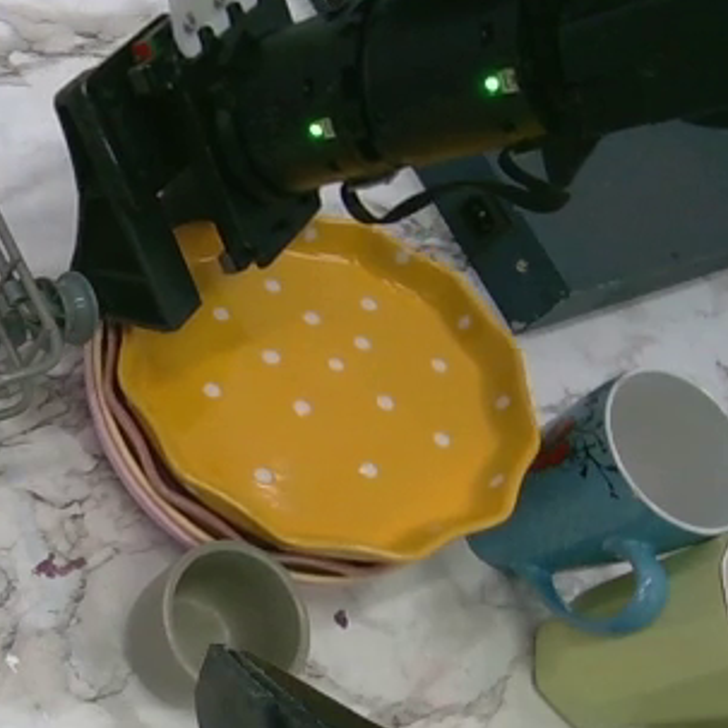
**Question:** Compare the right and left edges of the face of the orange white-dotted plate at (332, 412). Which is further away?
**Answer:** the right edge

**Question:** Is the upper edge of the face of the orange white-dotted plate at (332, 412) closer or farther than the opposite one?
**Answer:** farther

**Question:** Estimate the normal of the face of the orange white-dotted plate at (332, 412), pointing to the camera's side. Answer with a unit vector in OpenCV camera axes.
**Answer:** [0.45, -0.50, -0.74]

